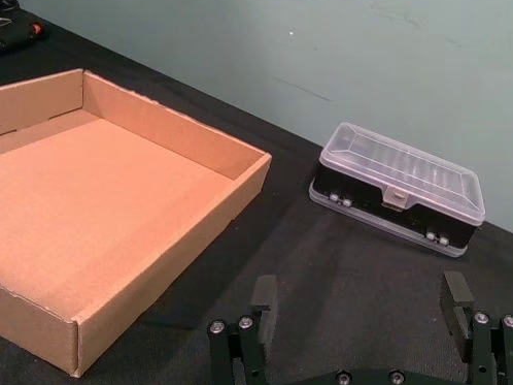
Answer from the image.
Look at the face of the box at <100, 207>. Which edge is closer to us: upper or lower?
lower
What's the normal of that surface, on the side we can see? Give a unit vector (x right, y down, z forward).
x=0.22, y=-0.79, z=-0.58
